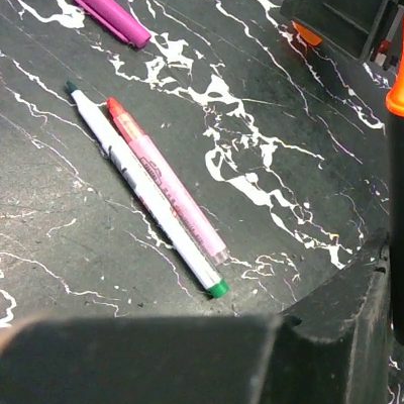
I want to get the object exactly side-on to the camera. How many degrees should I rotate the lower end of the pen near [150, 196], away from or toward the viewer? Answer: Turn it away from the viewer by 8 deg
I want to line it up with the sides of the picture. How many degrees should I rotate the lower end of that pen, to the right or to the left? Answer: Turn it left by 35 deg
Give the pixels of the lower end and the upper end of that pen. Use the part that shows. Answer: [221, 296] and [69, 81]
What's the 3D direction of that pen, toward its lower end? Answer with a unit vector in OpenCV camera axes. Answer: x=0.53, y=0.84, z=-0.08
